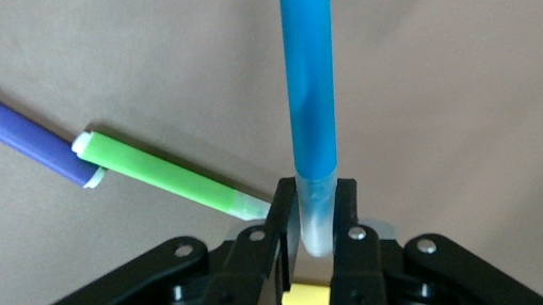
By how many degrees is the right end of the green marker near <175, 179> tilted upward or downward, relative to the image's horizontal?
22° down
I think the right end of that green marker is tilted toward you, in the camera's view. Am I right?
no
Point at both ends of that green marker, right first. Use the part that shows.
<266, 215> and <75, 139>
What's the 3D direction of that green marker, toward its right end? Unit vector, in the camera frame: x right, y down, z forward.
(0.83, 0.40, 0.38)
